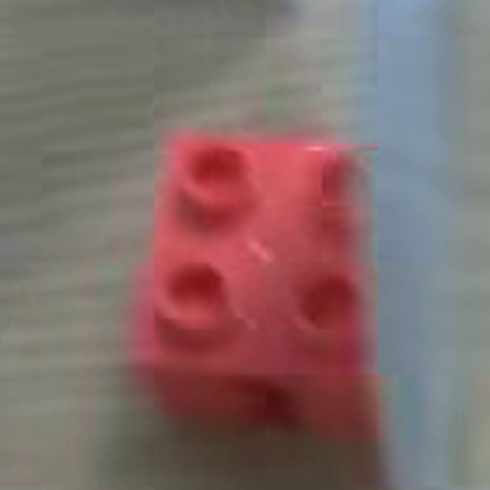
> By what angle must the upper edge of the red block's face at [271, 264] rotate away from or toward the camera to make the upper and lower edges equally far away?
Turn it toward the camera by 22 deg.
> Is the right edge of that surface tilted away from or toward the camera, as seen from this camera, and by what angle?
Toward by 11 deg.
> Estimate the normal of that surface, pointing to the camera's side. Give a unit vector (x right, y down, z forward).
(-0.20, -0.38, -0.90)
